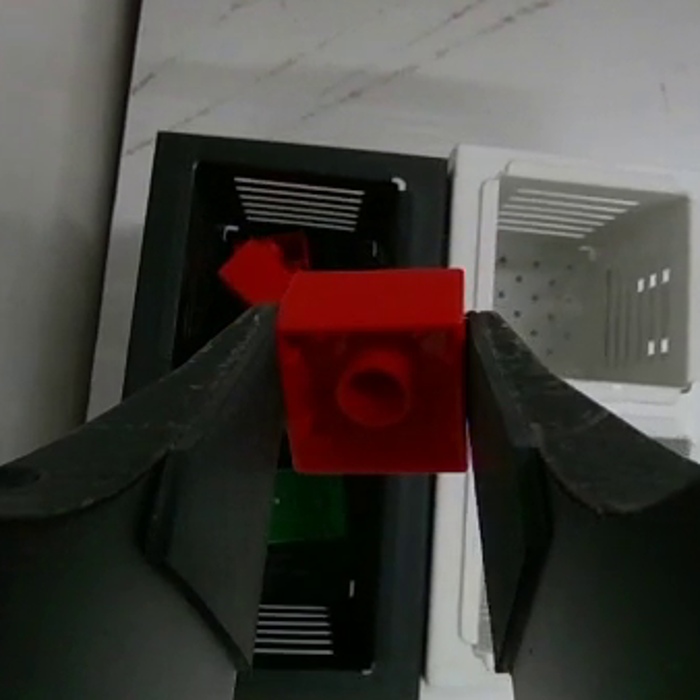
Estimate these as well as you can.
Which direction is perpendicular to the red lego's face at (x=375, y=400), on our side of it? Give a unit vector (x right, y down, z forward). x=-0.12, y=0.48, z=-0.87
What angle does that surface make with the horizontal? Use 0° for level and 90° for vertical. 35°
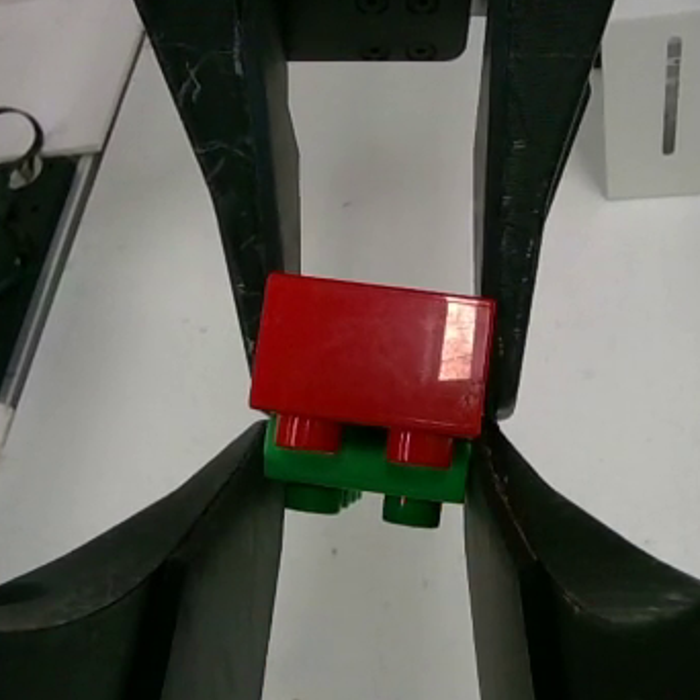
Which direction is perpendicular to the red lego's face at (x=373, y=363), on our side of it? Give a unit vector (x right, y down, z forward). x=-0.11, y=-0.14, z=-0.98
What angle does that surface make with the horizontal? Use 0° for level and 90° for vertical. 24°
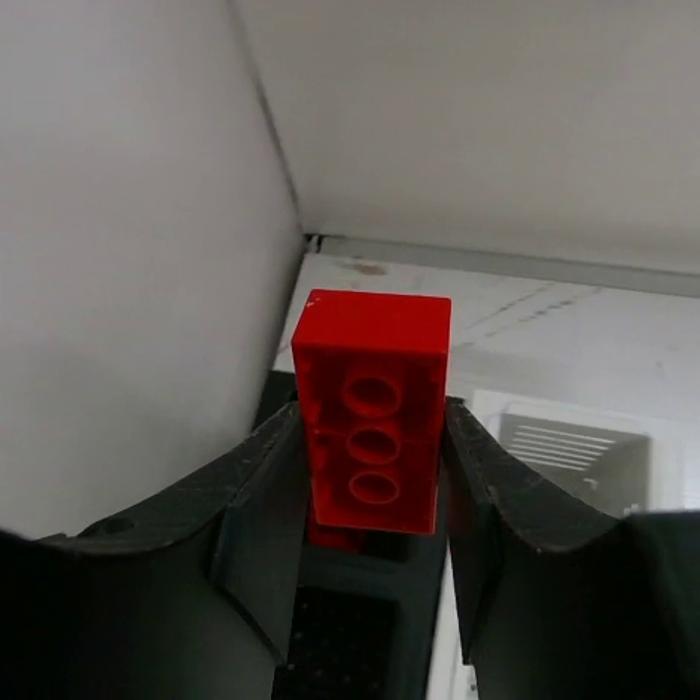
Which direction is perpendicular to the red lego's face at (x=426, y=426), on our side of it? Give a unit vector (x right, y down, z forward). x=-0.15, y=0.58, z=-0.80
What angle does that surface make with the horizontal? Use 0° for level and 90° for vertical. 62°
